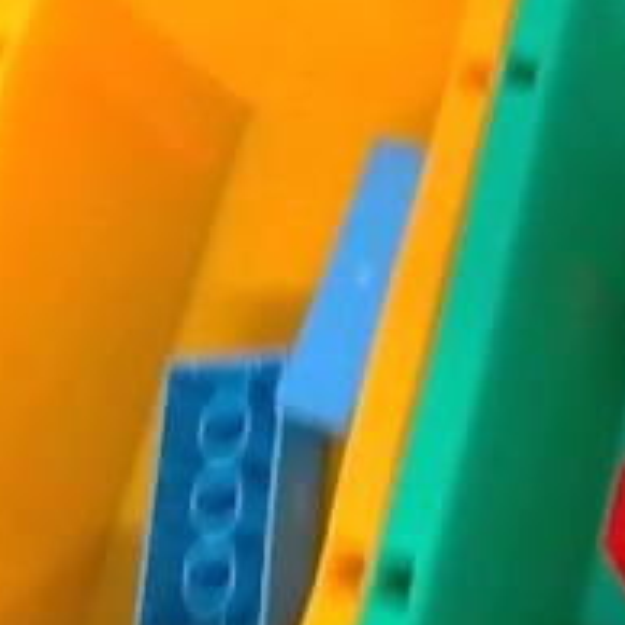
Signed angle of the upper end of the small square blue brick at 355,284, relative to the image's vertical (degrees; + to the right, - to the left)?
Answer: 18
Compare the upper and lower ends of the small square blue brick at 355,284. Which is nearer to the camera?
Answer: lower
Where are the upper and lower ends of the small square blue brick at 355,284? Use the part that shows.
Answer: 402,142 and 308,429
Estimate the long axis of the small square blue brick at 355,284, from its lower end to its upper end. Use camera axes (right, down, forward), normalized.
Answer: [0.30, -0.94, 0.18]
